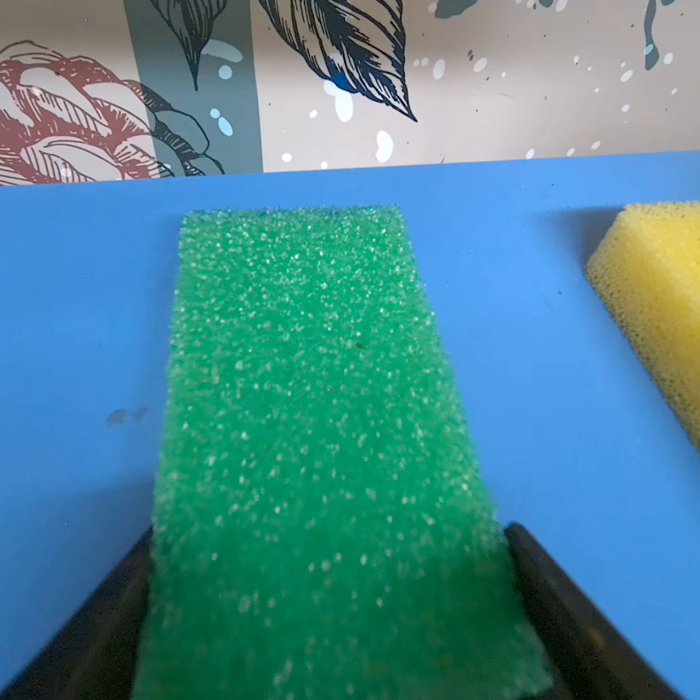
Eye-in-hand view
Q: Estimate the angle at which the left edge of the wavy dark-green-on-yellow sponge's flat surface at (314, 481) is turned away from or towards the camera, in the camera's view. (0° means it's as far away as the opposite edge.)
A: towards the camera by 3 degrees
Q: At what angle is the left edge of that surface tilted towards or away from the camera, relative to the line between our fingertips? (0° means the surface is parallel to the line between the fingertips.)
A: towards the camera by 4 degrees
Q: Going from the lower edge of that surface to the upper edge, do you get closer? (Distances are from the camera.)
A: no
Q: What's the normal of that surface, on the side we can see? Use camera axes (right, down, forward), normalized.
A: (0.11, -0.58, -0.81)
